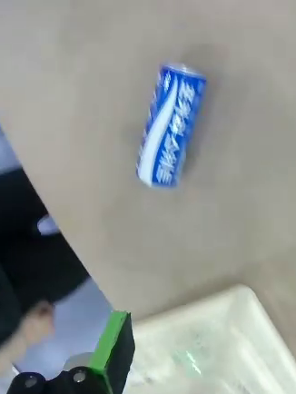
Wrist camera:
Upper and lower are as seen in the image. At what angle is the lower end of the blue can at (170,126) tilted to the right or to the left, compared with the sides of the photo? left by 16°
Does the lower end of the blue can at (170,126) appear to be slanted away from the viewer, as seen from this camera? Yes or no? yes
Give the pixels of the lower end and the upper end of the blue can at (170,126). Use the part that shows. (154,186) and (187,66)
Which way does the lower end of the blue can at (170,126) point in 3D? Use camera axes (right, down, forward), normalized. (-0.22, 0.90, 0.38)
